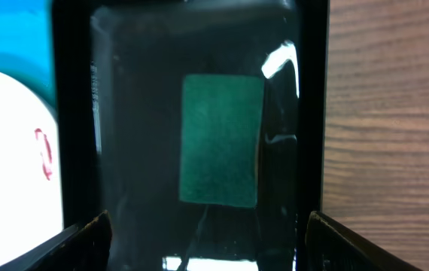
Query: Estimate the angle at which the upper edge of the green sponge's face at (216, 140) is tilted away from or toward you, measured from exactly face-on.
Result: 8 degrees toward me
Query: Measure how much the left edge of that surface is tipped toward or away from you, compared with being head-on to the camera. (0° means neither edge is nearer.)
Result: 7 degrees away from me
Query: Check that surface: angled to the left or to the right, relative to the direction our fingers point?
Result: to the left
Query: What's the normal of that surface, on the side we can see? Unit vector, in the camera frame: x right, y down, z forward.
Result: [-0.13, 0.11, -0.99]
